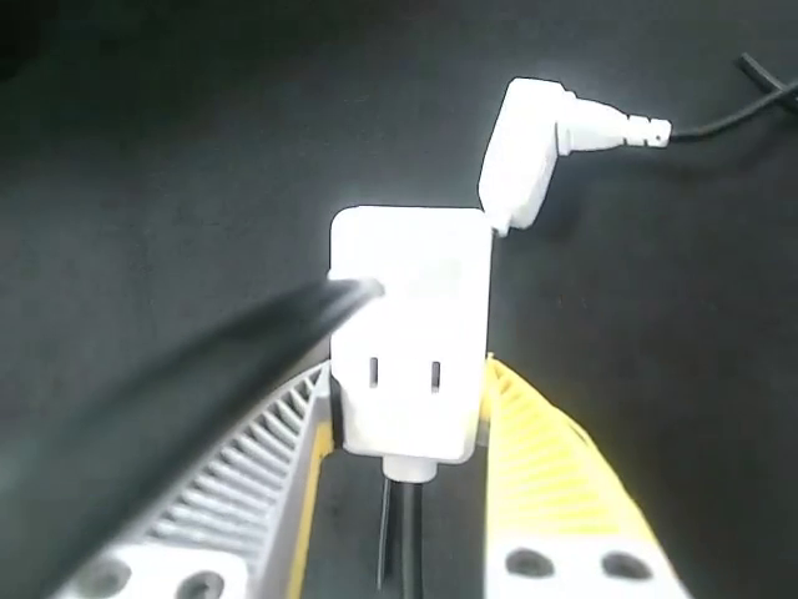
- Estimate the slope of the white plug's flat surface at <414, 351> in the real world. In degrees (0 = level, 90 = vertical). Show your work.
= Normal (right, down, forward): [-0.17, 0.09, -0.98]
Up: [-0.17, -0.36, -0.92]
Result: 26 deg
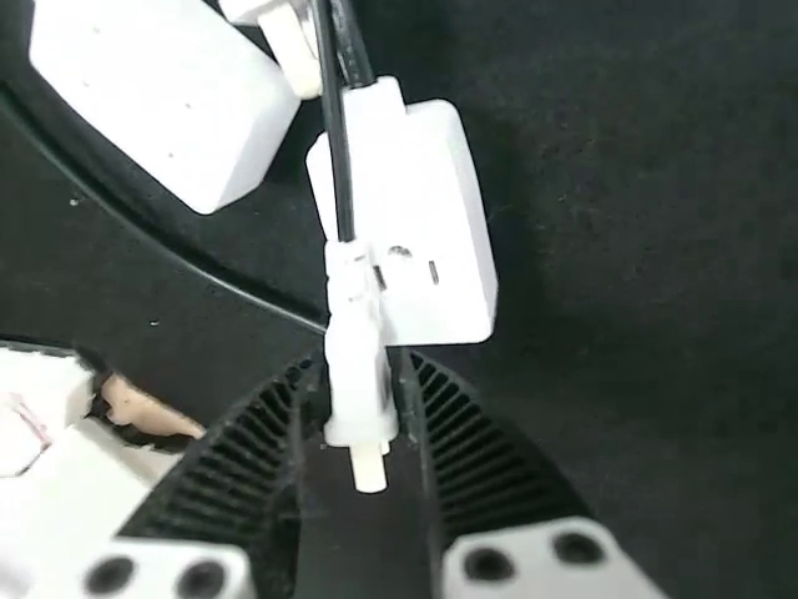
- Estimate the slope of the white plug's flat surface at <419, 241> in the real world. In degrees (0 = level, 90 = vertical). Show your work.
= Normal (right, down, forward): [-0.20, 0.56, -0.80]
Up: [-0.26, 0.58, -0.77]
Result: 4 deg
